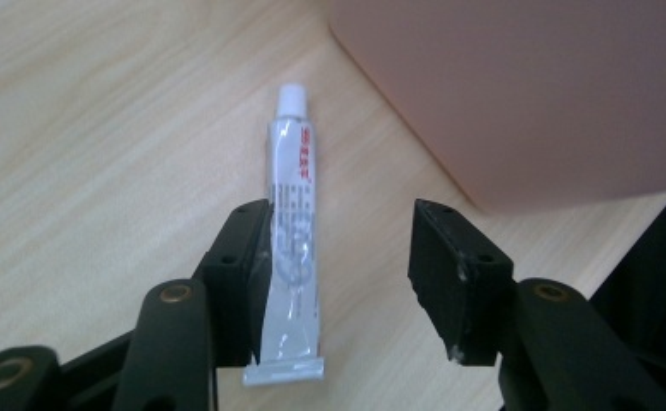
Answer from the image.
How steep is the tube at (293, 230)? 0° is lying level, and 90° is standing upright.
5°
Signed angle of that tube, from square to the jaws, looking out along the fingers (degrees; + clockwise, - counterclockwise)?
-1
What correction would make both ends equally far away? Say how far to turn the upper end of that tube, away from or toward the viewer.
0°
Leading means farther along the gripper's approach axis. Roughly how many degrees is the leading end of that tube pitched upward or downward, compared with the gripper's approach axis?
69° upward
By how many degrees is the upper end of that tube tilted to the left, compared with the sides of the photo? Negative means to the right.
1
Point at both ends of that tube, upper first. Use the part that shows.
(292, 84) and (295, 384)
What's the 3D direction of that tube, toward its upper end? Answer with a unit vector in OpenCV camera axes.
[-0.02, -1.00, 0.07]
